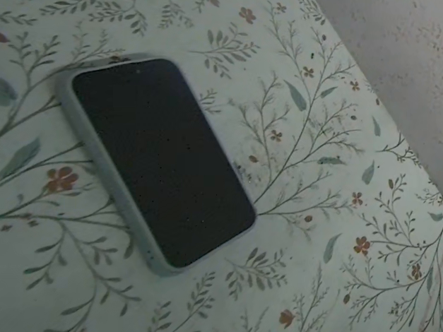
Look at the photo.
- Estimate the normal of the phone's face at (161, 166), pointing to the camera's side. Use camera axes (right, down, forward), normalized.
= x=0.56, y=-0.38, z=-0.73
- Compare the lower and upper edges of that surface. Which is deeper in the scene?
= The upper edge
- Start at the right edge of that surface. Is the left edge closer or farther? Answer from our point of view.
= Closer
